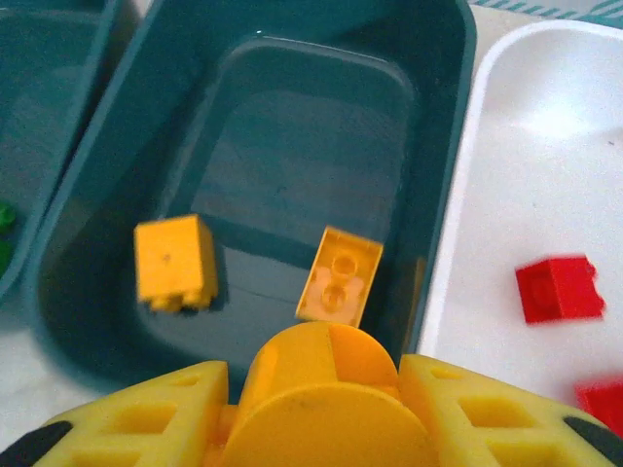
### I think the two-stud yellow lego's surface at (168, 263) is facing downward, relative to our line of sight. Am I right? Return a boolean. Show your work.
Normal (right, down, forward): x=0.01, y=-0.27, z=-0.96
Result: False

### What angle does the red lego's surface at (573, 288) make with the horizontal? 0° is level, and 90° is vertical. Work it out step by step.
Normal (right, down, forward): x=-0.02, y=-0.27, z=-0.96
Up: x=-0.01, y=-0.28, z=-0.96
Result: 1°.

